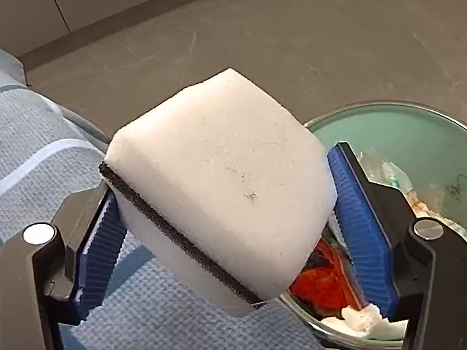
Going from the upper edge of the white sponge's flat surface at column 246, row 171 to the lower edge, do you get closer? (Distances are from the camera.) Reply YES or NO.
YES

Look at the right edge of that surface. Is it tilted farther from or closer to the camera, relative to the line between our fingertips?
Farther from the camera.

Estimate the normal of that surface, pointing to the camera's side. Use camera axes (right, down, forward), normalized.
(0.41, -0.50, -0.77)

